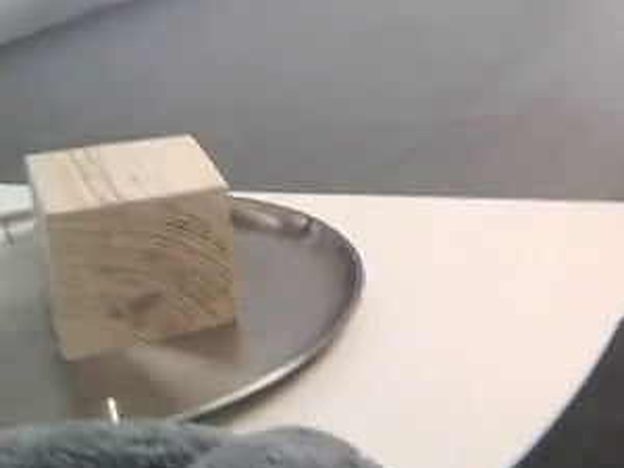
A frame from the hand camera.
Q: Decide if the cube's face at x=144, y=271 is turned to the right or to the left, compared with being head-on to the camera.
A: Right
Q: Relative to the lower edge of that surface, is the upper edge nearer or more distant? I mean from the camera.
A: Nearer
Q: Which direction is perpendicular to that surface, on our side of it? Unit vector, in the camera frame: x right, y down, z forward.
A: (0.29, 0.39, -0.87)
